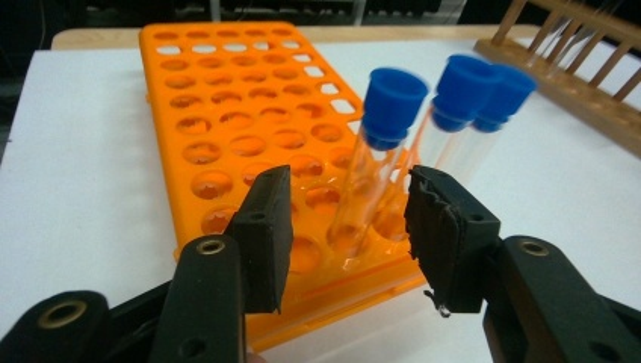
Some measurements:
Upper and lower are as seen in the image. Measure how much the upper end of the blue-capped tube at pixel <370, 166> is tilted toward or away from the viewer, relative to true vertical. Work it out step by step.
Ends: upper <402, 71>; lower <339, 256>
Axis, lower to upper (right, down, forward): [0.14, -0.69, -0.71]
Up: [0.15, -0.69, -0.71]
Result: Toward by 1 deg.
